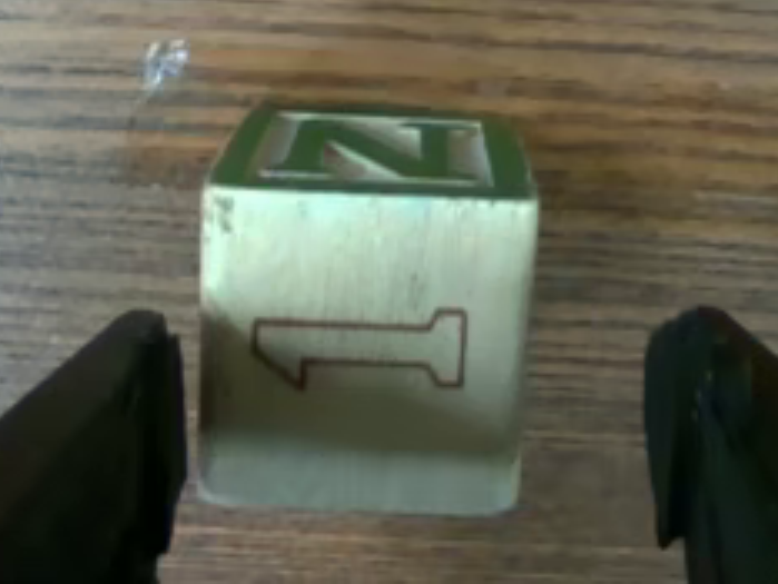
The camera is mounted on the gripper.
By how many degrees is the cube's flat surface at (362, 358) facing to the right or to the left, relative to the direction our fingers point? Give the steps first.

Normal (right, down, forward): (-0.01, 0.34, -0.94)
Fingers: (0.04, -0.67, 0.74)
Result: 2° to the right

